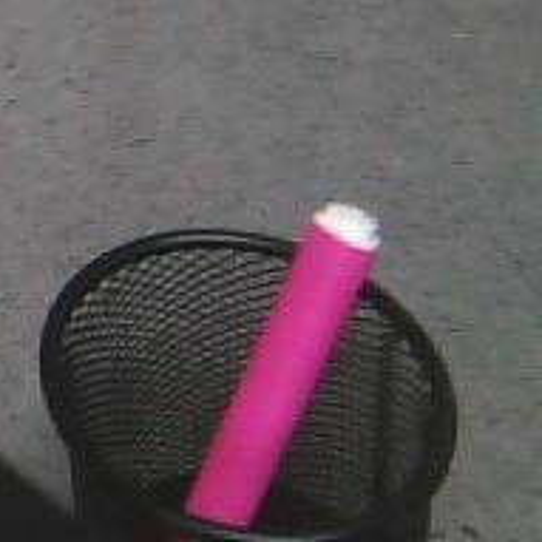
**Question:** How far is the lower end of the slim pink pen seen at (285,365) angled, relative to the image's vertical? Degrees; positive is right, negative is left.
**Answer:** -23

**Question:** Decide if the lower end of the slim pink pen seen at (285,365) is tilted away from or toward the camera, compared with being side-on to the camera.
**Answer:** away

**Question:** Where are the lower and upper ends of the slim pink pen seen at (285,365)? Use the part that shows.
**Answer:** (214,529) and (354,206)

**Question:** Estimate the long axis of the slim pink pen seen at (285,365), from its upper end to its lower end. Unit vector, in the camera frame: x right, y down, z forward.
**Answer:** x=-0.41, y=0.89, z=0.21

